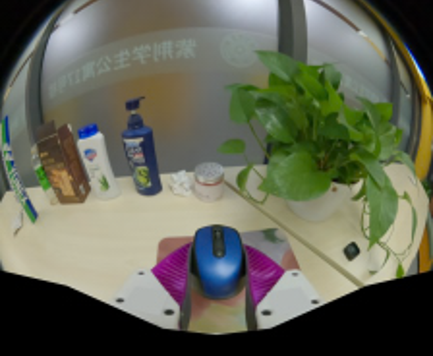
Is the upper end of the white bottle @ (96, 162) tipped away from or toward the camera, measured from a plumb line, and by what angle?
1 degree away
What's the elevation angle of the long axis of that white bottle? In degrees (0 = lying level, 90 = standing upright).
88 degrees
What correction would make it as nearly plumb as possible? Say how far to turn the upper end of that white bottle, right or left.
turn it 1 degree left
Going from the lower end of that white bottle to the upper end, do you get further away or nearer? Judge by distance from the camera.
nearer
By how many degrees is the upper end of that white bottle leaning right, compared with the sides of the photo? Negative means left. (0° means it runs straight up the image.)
-17
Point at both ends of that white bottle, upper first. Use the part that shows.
(87, 125) and (110, 199)
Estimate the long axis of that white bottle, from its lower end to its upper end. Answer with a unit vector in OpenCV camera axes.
[0.02, -0.83, -0.55]
